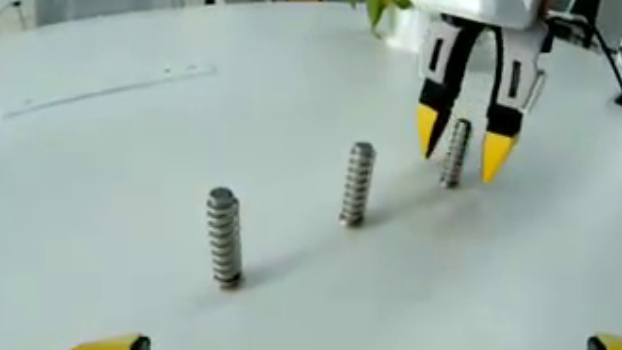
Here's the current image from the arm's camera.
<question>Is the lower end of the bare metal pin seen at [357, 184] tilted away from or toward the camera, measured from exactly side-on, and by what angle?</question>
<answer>Away from the camera by 32 degrees</answer>
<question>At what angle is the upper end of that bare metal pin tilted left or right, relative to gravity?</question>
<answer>0 degrees</answer>
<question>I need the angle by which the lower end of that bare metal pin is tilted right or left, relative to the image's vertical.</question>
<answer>Left by 10 degrees</answer>
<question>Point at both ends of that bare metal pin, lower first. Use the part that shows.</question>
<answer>[350, 226] and [364, 142]</answer>
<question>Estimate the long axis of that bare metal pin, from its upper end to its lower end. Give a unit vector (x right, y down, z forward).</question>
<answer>(-0.08, 0.85, 0.52)</answer>
